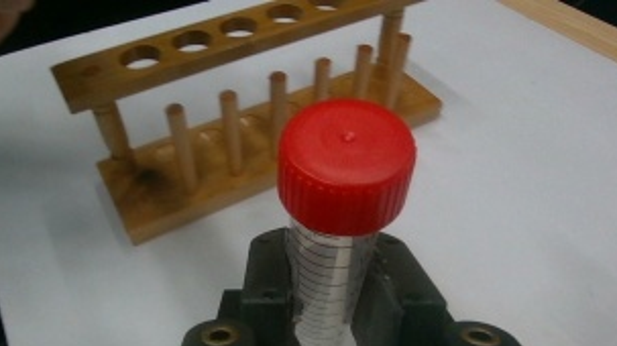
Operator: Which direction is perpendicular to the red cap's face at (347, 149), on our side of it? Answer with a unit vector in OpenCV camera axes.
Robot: [0.03, -0.65, -0.76]
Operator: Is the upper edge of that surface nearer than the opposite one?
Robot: no
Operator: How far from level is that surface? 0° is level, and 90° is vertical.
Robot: 6 degrees
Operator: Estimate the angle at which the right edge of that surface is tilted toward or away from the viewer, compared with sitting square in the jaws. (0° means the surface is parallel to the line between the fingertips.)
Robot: toward the viewer by 2 degrees
